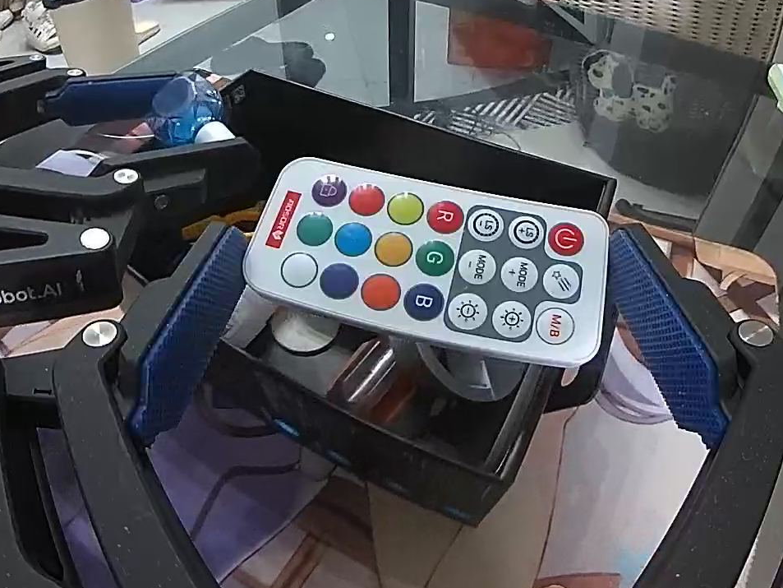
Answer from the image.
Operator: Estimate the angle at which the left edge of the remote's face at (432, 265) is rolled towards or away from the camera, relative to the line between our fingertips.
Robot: 1° away
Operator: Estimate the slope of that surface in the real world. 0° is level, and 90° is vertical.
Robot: 18°
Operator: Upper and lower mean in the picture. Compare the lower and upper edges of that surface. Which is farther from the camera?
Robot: upper
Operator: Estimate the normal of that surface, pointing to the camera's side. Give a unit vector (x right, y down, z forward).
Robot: [-0.07, -0.31, -0.95]
